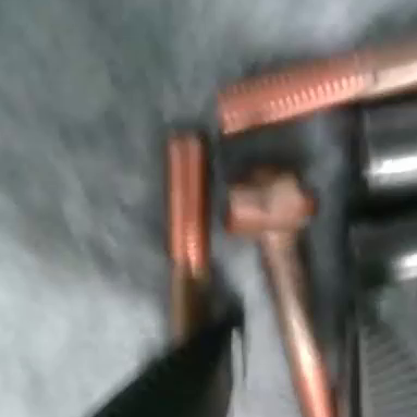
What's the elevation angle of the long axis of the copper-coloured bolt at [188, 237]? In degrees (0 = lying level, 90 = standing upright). 2°
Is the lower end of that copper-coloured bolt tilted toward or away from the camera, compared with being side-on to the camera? away
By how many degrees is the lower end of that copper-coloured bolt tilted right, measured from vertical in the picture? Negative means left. 1
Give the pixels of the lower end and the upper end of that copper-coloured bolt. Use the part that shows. [190, 338] and [186, 134]
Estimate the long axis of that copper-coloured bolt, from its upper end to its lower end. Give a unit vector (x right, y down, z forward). x=0.00, y=0.93, z=0.37
